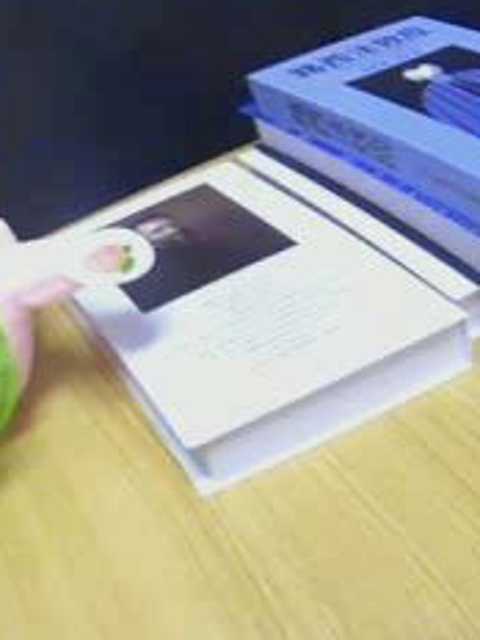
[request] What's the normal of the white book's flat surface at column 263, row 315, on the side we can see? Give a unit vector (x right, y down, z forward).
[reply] (-0.24, -0.78, -0.57)
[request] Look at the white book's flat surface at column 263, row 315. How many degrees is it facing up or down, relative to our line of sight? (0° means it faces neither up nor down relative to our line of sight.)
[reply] 54° up.
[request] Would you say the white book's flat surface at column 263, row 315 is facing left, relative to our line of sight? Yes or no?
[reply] Yes.
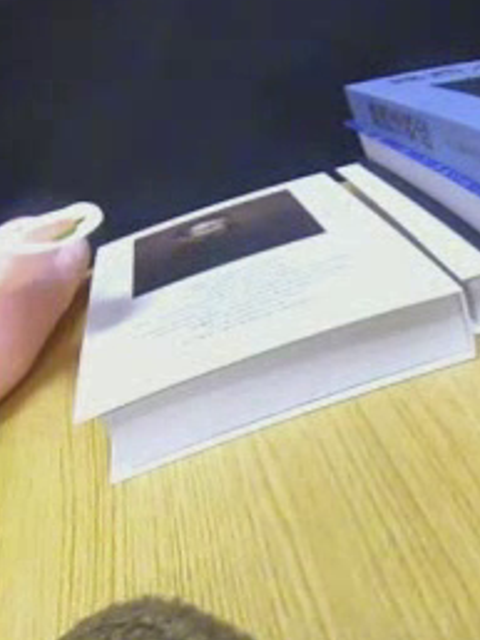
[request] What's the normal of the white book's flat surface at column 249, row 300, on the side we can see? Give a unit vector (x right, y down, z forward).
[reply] (-0.35, -0.85, -0.40)
